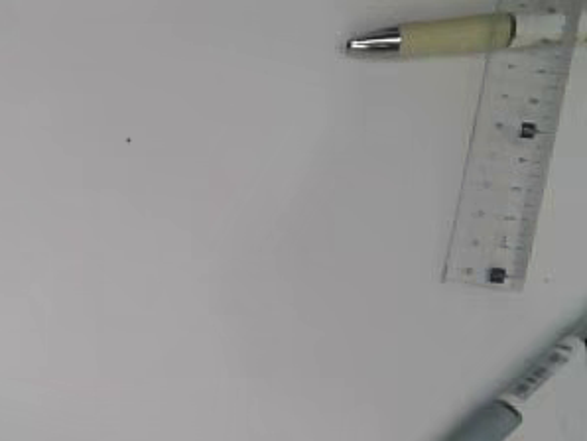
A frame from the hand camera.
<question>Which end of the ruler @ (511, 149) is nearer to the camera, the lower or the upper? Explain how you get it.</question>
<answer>Ends: lower (481, 286); upper (543, 0)
Axis, upper to lower (right, down, forward): (-0.17, 0.96, -0.23)
Result: Lower.</answer>
